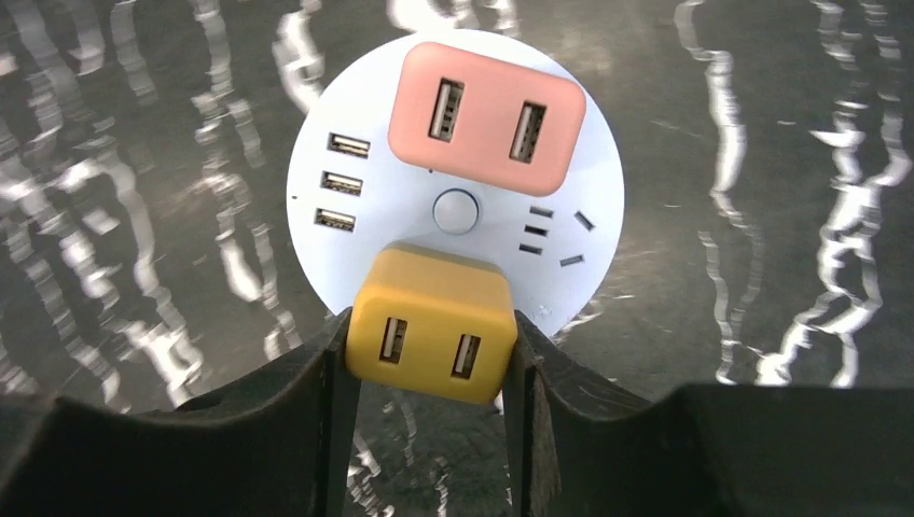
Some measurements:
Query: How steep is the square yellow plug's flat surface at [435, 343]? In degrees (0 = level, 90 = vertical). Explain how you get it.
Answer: Normal (right, down, forward): (0.00, 0.25, -0.97)
Up: (-0.09, 0.27, -0.96)
Result: 5°
